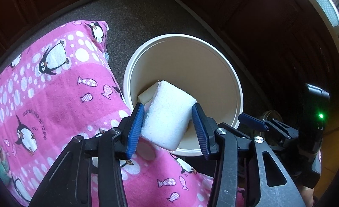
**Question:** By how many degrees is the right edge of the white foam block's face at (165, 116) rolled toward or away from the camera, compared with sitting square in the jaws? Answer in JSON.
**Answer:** {"direction": "away", "degrees": 11}

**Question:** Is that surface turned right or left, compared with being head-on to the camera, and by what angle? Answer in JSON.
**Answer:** {"direction": "right", "degrees": 11}

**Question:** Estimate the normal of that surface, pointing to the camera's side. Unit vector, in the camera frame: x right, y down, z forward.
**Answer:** x=0.22, y=-0.15, z=-0.96

